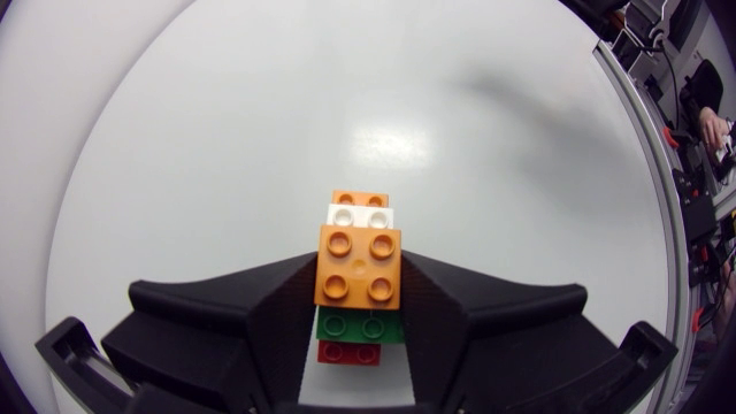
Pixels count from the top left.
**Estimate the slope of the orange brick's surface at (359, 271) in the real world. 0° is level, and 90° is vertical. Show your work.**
Normal (right, down, forward): [0.04, -0.35, -0.94]
Up: [-0.01, -0.35, -0.94]
Result: 3°

